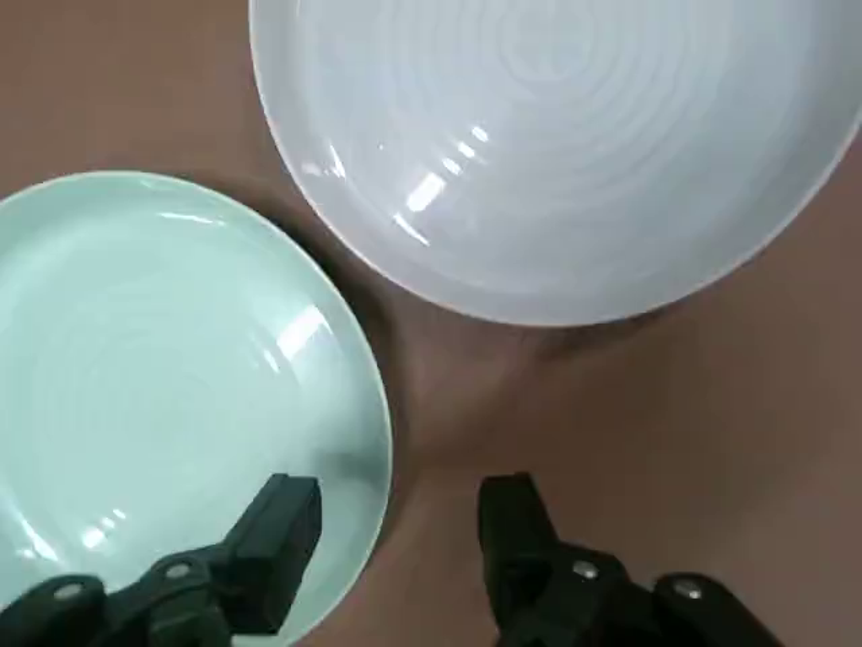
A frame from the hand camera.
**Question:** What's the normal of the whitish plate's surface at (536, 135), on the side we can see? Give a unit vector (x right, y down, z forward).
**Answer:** x=-0.12, y=0.10, z=-0.99

